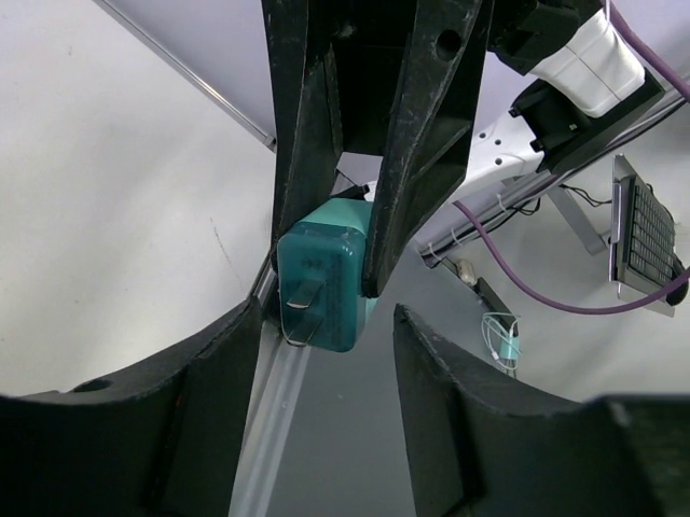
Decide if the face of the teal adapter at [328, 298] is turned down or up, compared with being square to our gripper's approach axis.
up

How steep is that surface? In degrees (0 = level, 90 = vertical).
78 degrees

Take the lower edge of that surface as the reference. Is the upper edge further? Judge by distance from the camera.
no

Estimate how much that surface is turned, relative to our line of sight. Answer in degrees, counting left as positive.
17

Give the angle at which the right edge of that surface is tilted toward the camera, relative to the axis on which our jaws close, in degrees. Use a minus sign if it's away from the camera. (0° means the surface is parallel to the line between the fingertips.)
13

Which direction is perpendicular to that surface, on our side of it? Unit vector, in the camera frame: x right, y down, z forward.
x=-0.23, y=0.32, z=-0.92

